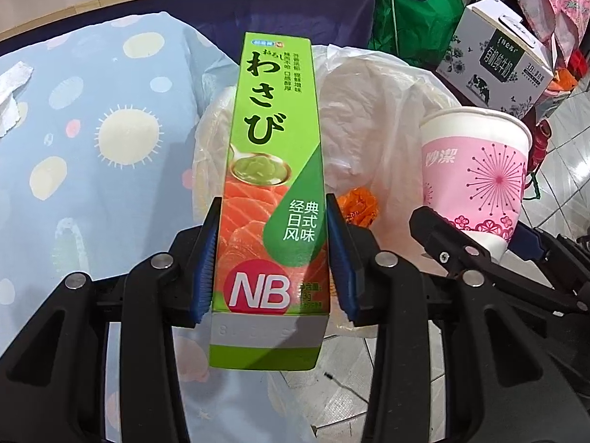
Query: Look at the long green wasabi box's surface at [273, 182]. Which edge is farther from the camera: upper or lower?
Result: The upper edge
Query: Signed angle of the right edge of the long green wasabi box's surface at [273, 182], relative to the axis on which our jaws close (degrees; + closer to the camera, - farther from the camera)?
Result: -6
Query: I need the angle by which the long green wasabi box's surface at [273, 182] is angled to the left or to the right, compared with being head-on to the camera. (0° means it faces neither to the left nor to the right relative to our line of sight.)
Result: To the right by 8°
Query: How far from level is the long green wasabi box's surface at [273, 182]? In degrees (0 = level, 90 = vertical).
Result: 3°
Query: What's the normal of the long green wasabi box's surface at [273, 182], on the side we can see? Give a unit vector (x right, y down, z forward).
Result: (0.19, -0.34, -0.92)
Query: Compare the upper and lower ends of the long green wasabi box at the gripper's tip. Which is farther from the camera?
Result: The upper end
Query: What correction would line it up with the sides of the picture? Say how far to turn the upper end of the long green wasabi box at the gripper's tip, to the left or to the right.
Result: Turn it to the left by 1°
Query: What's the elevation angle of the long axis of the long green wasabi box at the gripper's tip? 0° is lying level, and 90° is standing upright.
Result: 0°
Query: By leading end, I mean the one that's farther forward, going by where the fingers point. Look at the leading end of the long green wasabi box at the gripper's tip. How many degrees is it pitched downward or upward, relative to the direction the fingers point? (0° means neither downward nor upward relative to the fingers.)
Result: Upward by 37°
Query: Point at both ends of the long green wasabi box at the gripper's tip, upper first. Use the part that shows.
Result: [277, 33] and [268, 370]
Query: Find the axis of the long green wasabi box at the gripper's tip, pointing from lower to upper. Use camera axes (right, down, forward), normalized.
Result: (-0.01, -0.95, 0.32)
